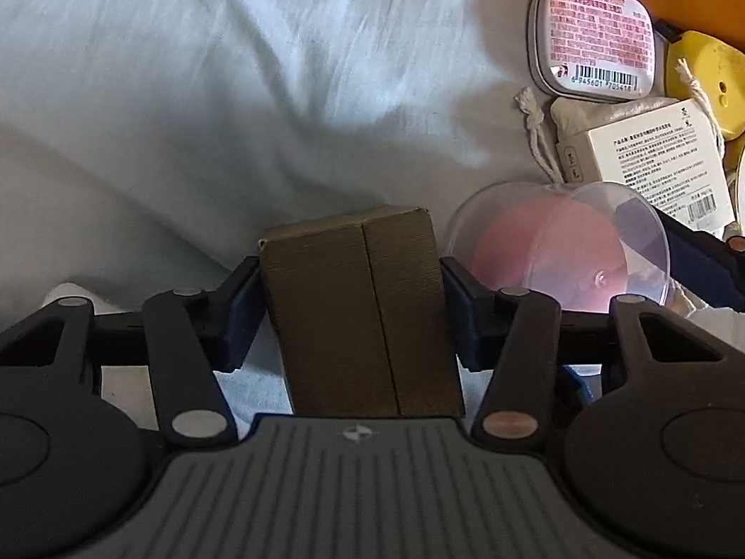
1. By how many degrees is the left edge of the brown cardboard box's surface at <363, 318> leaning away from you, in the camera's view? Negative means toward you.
-5
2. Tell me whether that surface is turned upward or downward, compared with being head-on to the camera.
Down.
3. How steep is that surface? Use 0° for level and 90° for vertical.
10°.
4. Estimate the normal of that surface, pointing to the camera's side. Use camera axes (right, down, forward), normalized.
[0.11, 0.12, -0.99]
